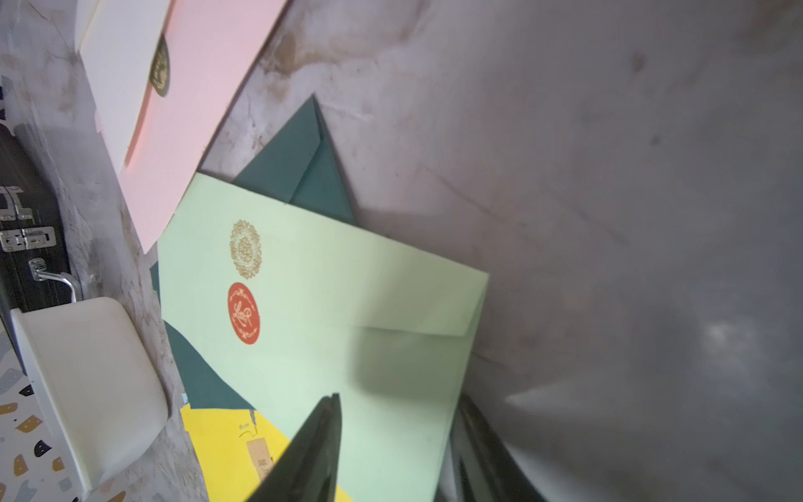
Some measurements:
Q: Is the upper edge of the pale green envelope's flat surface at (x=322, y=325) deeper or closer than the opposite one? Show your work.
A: Normal (right, down, forward): (-0.50, 0.16, -0.85)
Result: Closer.
